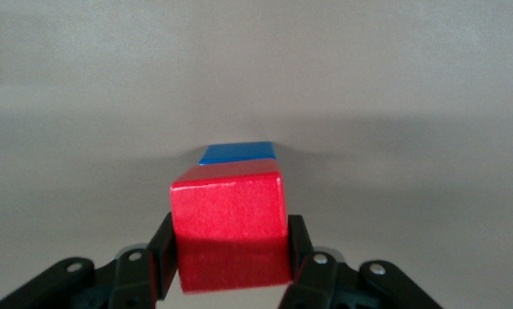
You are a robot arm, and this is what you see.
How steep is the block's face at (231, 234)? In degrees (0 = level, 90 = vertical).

7 degrees

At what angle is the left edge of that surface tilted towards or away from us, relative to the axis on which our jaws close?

1 degree towards us

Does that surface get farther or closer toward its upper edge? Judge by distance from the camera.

closer

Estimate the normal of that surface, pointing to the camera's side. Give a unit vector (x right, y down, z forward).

[0.02, 0.13, -0.99]

